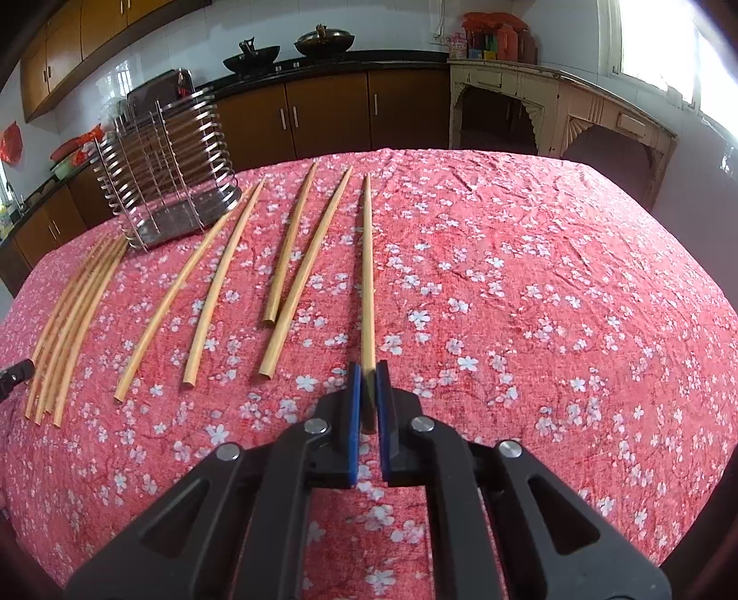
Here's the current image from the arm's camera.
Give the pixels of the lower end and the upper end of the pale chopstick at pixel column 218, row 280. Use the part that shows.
column 187, row 386 and column 263, row 179
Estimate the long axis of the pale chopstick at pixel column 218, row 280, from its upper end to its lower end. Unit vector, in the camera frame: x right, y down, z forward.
(0.11, 0.73, -0.68)
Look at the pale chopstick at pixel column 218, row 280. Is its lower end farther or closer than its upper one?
Closer.
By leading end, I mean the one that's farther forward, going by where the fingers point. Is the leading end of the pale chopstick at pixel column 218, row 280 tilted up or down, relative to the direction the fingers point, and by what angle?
Up by 32 degrees.
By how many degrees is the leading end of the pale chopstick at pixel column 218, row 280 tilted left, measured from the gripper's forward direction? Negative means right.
7
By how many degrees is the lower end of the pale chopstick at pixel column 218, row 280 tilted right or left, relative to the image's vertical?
Left by 20 degrees.
